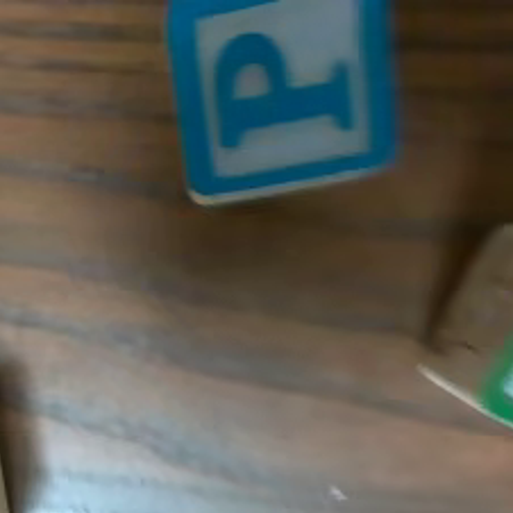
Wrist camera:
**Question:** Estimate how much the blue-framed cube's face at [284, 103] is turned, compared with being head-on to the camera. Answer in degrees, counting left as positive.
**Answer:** -6

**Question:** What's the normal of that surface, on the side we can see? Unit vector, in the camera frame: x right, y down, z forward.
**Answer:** x=0.07, y=0.03, z=-1.00

